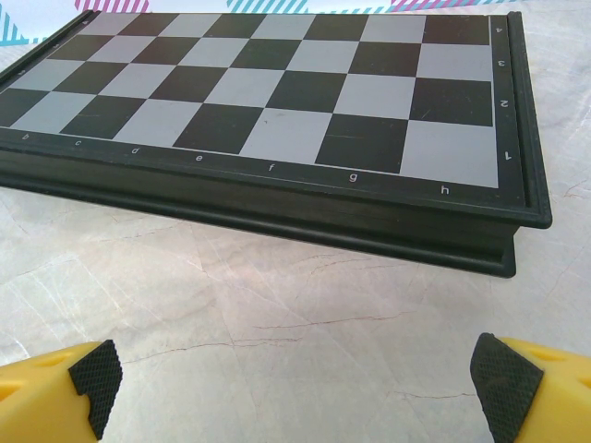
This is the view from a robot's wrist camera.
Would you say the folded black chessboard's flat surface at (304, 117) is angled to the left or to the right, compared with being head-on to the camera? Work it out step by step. Normal (right, down, forward): [-0.11, -0.61, -0.79]
Result: left
